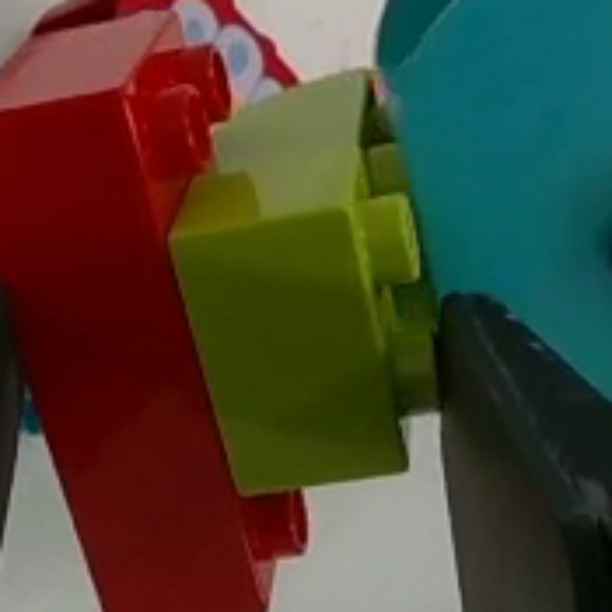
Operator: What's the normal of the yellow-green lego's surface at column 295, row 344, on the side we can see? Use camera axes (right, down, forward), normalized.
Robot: x=-0.10, y=0.45, z=-0.89
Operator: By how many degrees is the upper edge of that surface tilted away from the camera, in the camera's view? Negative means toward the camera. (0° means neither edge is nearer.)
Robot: -28
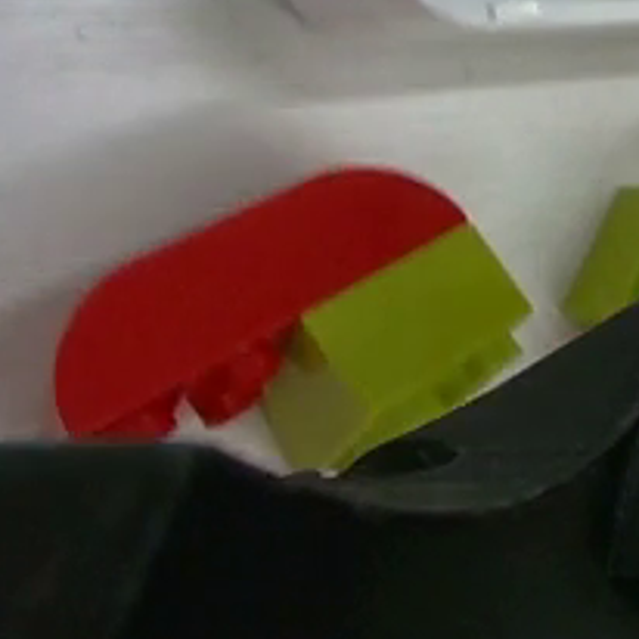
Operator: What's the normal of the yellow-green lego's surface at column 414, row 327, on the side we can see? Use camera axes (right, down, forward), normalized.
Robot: x=0.23, y=-0.28, z=-0.93
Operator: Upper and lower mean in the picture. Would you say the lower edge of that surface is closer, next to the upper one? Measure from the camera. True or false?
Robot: true
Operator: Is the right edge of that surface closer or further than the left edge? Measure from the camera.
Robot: further
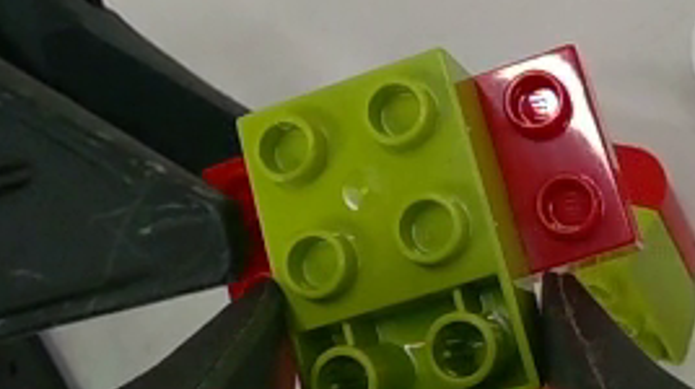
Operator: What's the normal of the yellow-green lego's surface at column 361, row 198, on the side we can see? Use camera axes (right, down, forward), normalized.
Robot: x=-0.30, y=-0.18, z=-0.94
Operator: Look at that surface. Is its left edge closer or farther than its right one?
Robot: farther
